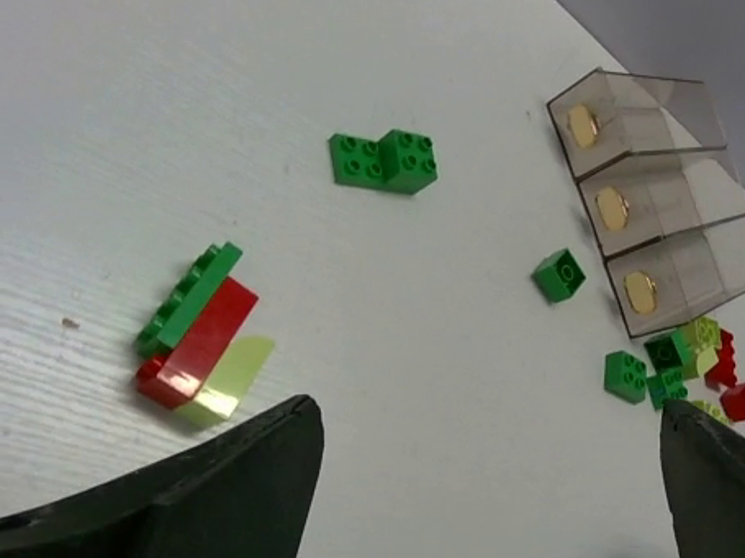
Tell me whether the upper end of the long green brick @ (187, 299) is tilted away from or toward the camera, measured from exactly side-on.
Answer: Away from the camera.
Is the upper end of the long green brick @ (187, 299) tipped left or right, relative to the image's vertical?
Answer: Right.
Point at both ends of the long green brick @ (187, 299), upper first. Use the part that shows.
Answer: (229, 242) and (144, 358)
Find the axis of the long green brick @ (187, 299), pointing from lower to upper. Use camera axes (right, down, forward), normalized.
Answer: (0.41, -0.74, 0.53)
